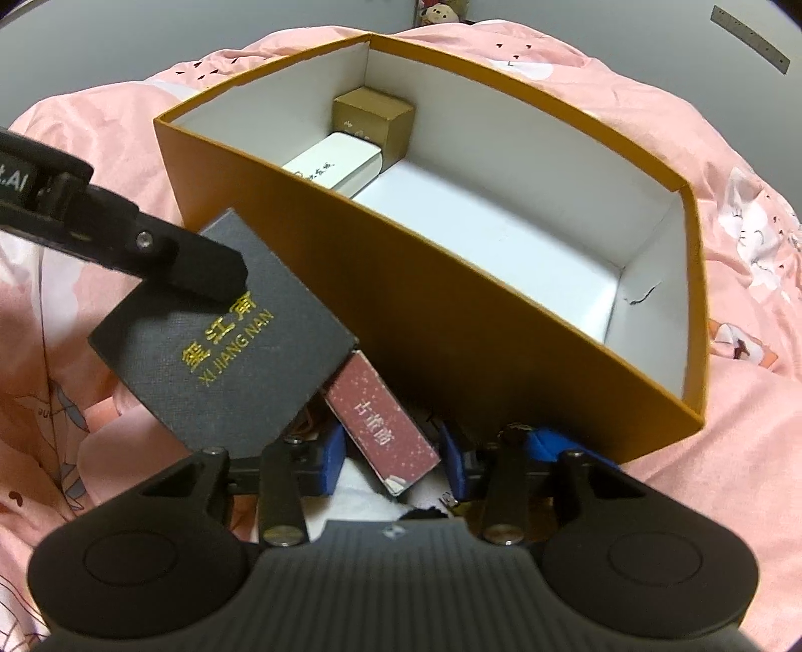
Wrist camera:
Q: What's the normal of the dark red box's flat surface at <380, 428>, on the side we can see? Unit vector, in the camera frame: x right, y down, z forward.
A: [0.16, -0.29, -0.94]
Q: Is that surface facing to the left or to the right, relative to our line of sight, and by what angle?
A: to the right by 6°
